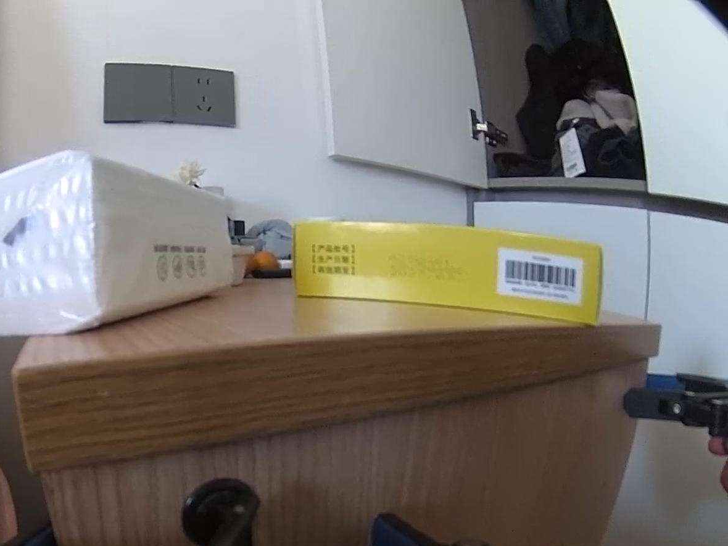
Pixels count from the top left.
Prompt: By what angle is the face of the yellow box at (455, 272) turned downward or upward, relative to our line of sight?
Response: 0°

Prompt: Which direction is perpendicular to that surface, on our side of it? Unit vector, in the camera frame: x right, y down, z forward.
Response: x=-0.20, y=0.01, z=-0.98

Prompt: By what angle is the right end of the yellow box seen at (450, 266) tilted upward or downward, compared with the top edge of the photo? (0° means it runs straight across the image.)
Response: downward by 7°

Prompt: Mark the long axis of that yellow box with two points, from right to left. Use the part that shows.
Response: (603, 291) and (293, 255)

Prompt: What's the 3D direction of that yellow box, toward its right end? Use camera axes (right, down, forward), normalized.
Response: x=0.98, y=0.05, z=-0.20

